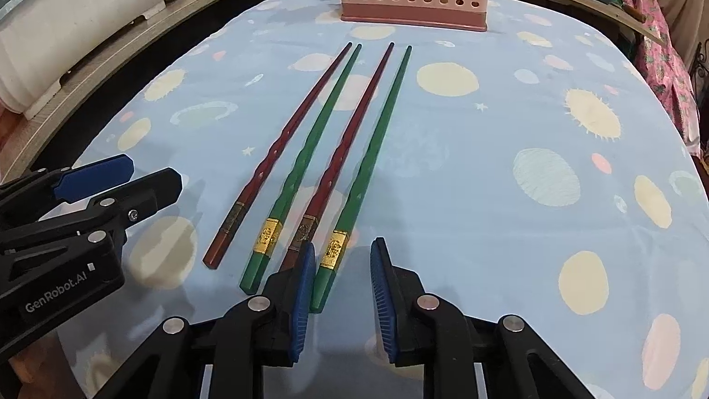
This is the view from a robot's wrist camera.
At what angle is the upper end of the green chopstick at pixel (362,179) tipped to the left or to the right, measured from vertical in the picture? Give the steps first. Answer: Ends: upper (410,46); lower (311,312)
Result: 20 degrees right
